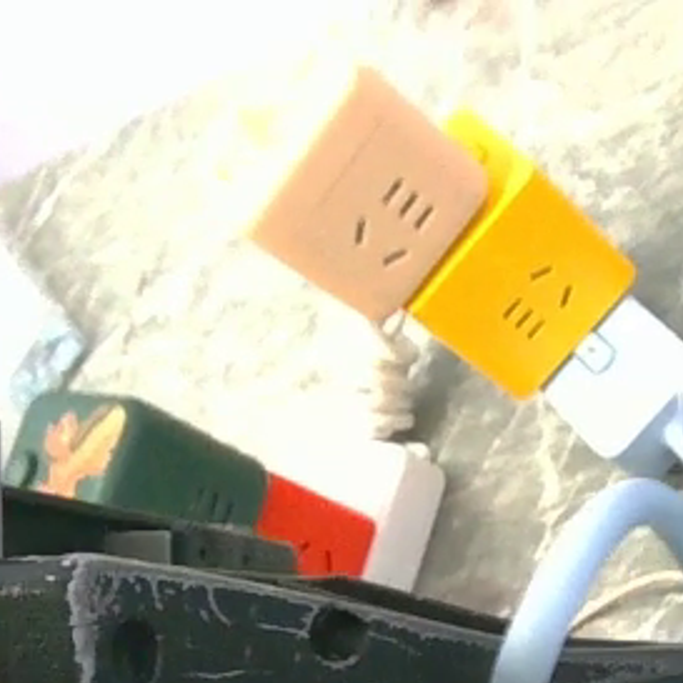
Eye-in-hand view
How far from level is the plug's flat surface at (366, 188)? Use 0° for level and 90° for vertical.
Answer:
87 degrees
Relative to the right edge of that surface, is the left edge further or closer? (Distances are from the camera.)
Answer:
closer
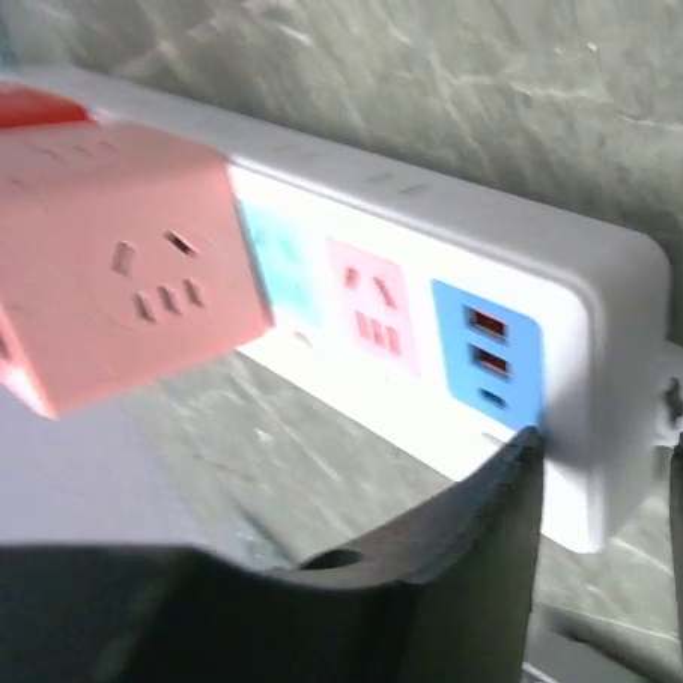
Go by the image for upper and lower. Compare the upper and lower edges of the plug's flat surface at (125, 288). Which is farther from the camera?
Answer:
the lower edge
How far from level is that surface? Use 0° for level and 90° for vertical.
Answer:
85 degrees
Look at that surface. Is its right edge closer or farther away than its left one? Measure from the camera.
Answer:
farther away
